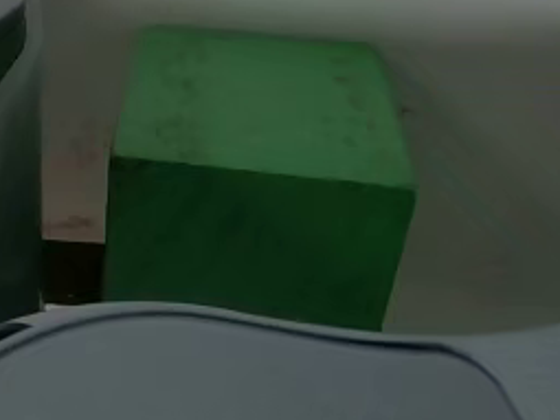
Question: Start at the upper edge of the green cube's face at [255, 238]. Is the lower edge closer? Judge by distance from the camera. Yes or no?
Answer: No.

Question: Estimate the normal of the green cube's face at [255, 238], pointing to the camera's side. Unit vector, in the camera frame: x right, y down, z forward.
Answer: (0.09, 0.57, -0.82)

